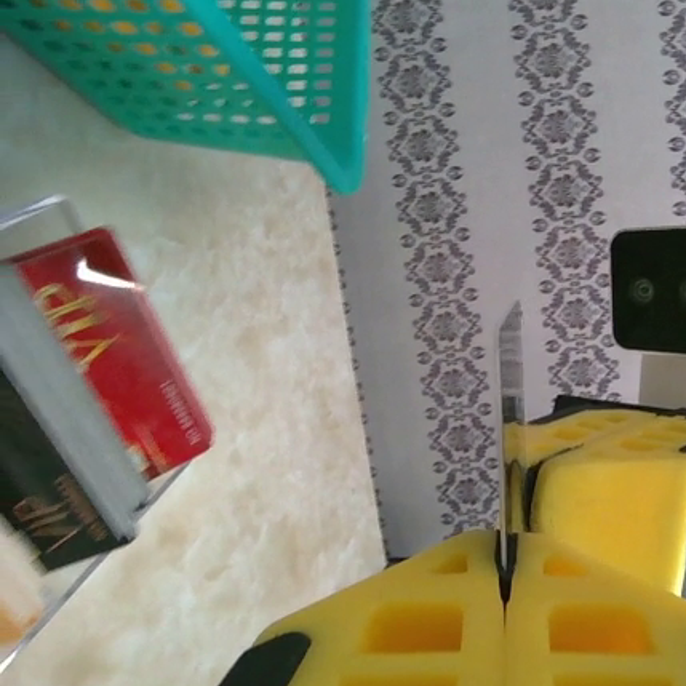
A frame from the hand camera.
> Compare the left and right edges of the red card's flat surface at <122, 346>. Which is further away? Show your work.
Normal (right, down, forward): [0.60, 0.23, -0.76]
Result: Right.
